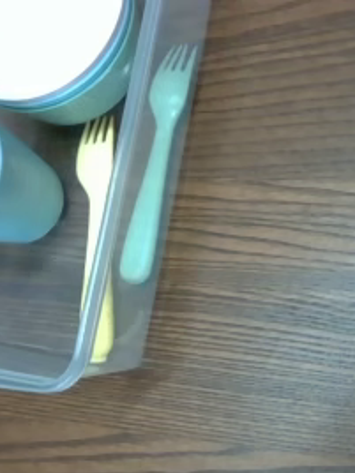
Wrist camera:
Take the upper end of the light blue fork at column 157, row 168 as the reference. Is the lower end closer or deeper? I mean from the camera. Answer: Closer
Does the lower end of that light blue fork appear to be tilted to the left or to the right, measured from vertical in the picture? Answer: Left
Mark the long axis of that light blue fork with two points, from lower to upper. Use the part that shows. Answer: column 134, row 284 and column 181, row 42
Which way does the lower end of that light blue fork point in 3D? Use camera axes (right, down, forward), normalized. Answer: [-0.19, 0.97, -0.14]
